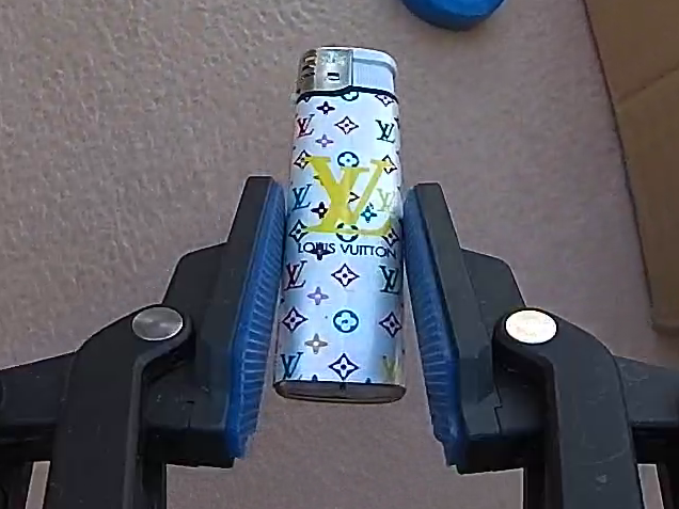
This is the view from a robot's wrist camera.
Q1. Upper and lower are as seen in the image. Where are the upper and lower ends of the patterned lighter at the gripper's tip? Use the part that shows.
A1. (x=354, y=46) and (x=333, y=402)

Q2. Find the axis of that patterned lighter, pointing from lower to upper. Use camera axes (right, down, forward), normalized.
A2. (0.06, -0.96, 0.28)

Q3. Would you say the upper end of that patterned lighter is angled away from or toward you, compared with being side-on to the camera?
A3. Away

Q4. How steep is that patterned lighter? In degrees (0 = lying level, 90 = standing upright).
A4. 7 degrees

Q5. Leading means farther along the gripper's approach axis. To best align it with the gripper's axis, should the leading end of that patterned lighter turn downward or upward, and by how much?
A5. Turn it 38 degrees down

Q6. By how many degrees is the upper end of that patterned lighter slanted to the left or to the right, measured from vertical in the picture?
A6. 3 degrees right

